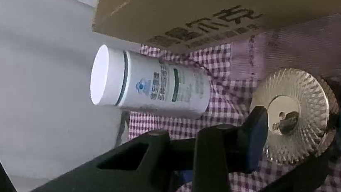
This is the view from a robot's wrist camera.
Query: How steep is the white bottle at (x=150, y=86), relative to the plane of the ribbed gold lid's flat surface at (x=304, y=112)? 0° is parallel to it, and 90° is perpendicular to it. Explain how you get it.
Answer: Ends: right (x=210, y=100); left (x=91, y=70)
Axis, left to right (right, down, forward): (0.87, 0.18, 0.46)
Other normal: (-0.81, -0.28, -0.52)
Result: 82 degrees.
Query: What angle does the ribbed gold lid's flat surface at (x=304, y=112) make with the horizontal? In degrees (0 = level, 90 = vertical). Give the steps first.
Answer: Normal (right, down, forward): (-0.81, -0.28, -0.52)
Up: (-0.86, -0.14, -0.48)
Result: 9 degrees.
